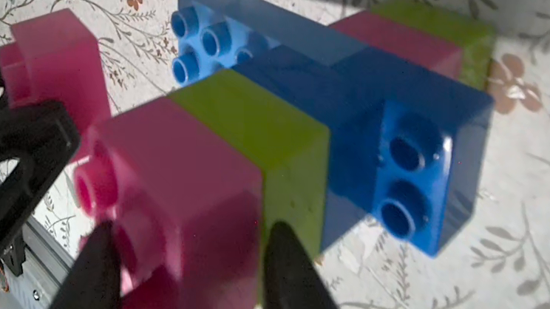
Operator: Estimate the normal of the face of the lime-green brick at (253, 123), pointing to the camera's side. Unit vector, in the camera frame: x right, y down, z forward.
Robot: [0.09, -0.78, -0.62]
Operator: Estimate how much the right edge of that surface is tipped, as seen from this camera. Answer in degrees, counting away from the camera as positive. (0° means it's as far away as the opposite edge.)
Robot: 7
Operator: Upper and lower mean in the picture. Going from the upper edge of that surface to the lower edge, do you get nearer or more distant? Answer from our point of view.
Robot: nearer
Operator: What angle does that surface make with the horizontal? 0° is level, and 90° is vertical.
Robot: 89°
